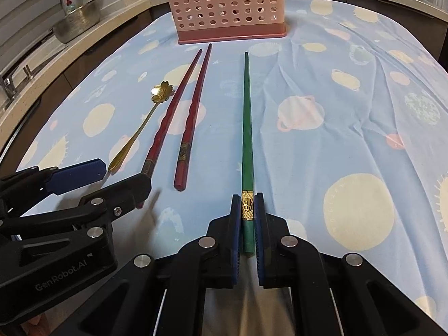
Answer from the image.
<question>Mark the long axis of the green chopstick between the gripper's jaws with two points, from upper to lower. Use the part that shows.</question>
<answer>column 246, row 52 and column 248, row 254</answer>
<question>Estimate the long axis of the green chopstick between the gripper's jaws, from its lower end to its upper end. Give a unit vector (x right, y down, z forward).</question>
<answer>[0.06, -0.81, 0.59]</answer>
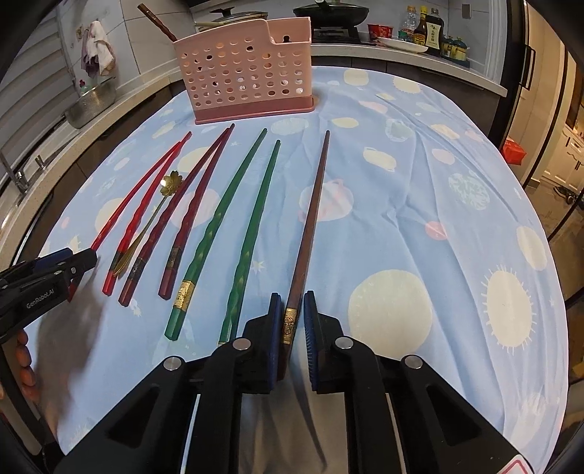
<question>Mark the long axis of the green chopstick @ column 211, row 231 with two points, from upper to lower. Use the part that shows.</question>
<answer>column 266, row 128 and column 169, row 339</answer>
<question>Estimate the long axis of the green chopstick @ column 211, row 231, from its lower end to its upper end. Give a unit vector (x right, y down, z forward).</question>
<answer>[0.17, -0.79, 0.58]</answer>
